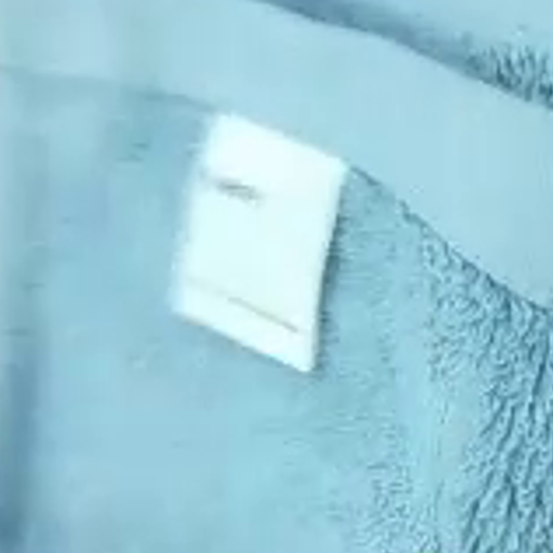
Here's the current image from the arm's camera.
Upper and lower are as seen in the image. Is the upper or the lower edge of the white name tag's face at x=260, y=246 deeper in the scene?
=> the lower edge
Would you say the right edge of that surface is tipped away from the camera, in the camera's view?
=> no
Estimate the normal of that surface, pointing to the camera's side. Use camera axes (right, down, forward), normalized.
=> [-0.68, 0.22, -0.70]
